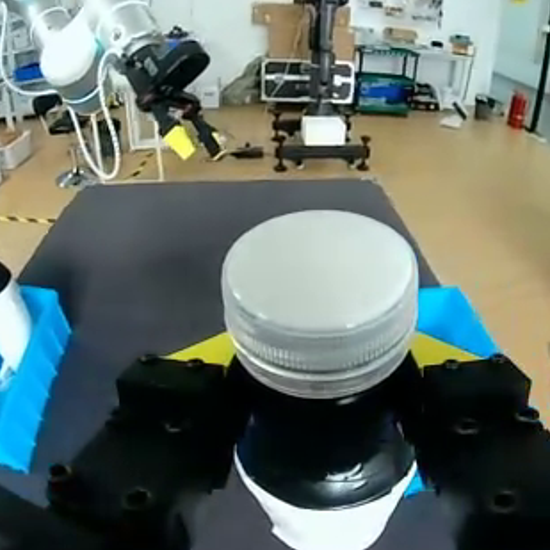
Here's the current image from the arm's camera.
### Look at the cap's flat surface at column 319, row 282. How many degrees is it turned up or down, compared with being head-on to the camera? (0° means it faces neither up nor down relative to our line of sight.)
up by 41°

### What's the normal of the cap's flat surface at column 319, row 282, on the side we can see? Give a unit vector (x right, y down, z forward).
[-0.11, -0.66, -0.74]

